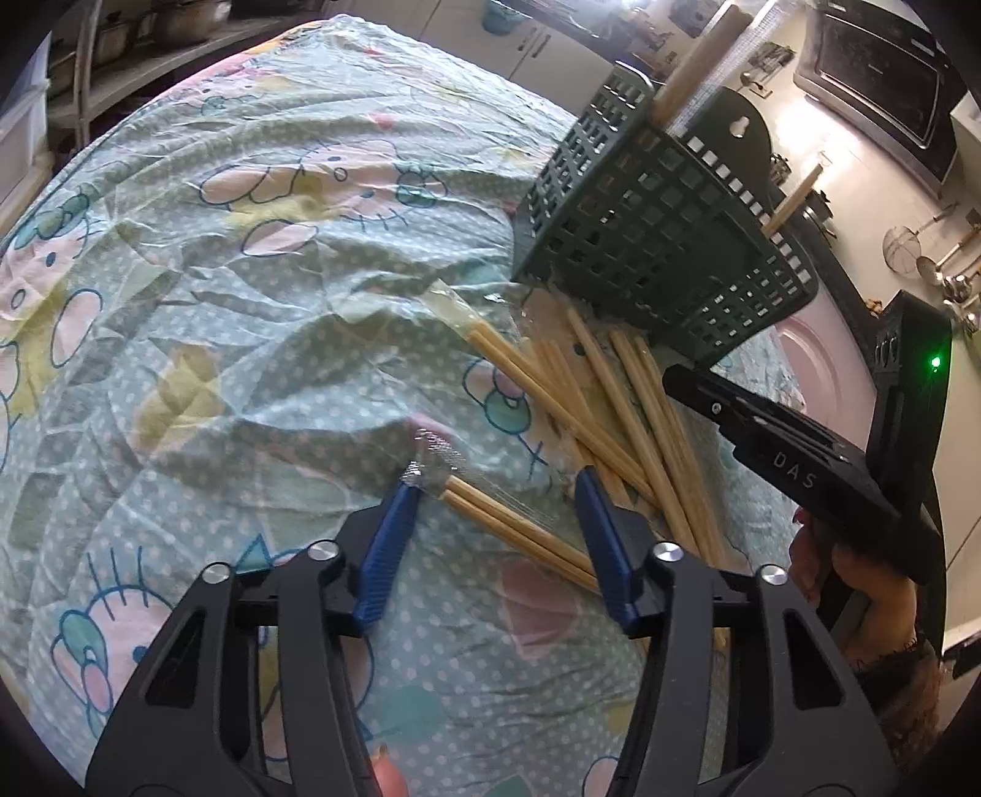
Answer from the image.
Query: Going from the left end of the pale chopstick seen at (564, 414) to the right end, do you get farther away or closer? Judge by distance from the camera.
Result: Farther away.
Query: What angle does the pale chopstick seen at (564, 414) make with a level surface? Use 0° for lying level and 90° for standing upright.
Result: 3 deg.
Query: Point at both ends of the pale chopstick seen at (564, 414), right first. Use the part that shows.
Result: (658, 495) and (467, 334)
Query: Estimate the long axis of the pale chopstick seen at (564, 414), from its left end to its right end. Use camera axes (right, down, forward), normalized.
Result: x=0.77, y=0.61, z=0.20
